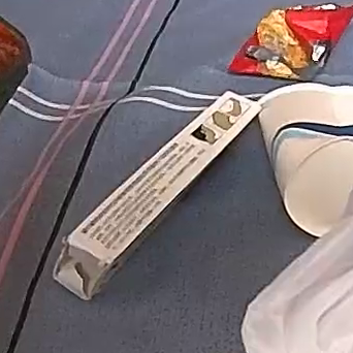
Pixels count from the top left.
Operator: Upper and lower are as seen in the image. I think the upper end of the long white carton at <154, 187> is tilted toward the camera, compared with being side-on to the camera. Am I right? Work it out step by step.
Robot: Ends: upper <251, 93>; lower <61, 284>
Axis, lower to upper (right, down, forward): (0.55, -0.56, 0.62)
Result: no
